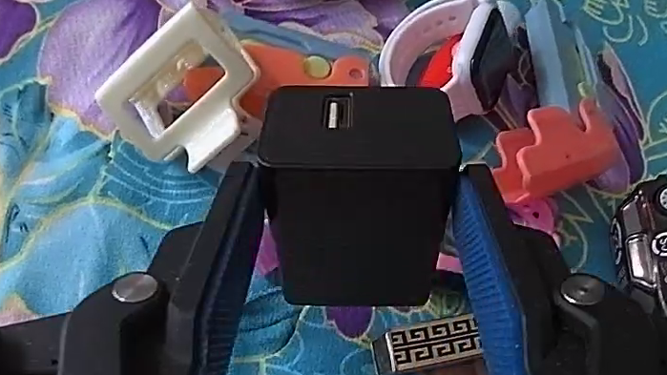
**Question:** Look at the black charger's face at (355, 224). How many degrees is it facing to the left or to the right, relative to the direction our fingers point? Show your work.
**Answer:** Normal (right, down, forward): x=-0.06, y=0.71, z=-0.71
Fingers: x=0.02, y=-0.52, z=0.85
Result: To the left by 3°.

